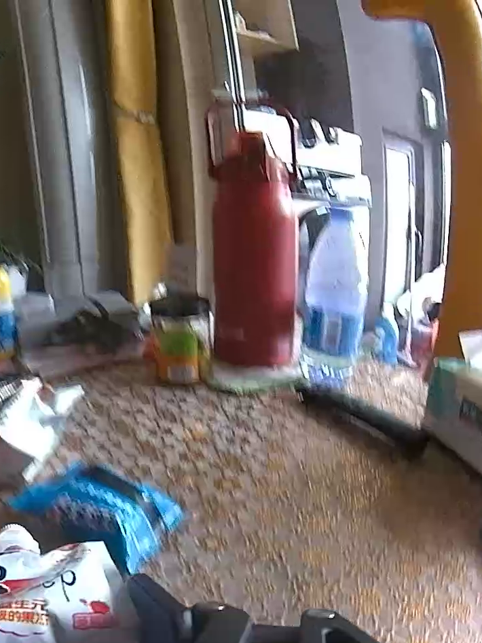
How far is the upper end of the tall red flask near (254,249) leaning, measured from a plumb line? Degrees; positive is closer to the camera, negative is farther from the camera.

-6

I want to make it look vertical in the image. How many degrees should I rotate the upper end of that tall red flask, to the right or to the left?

Turn it 2° to the right.

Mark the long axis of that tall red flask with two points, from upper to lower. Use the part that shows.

(246,131) and (253,367)

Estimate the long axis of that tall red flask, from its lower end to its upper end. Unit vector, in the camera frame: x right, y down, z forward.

x=0.04, y=-0.99, z=-0.17

